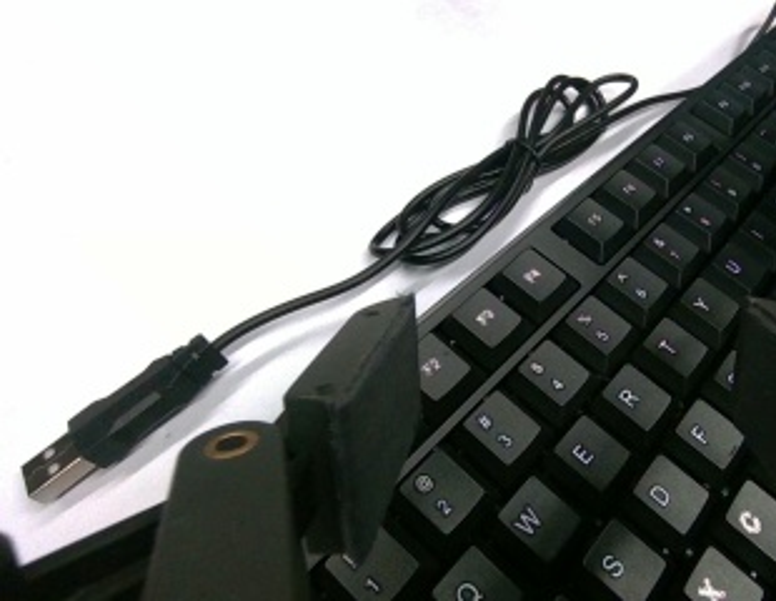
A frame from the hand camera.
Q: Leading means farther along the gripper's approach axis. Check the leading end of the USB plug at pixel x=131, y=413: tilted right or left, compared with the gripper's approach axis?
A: Right
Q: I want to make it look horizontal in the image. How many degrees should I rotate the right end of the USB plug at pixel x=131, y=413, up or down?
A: Turn it down by 38 degrees
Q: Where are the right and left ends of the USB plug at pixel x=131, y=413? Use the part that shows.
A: x=215, y=348 and x=26, y=493
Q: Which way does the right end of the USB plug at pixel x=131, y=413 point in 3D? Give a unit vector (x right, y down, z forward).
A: [0.72, -0.64, 0.25]
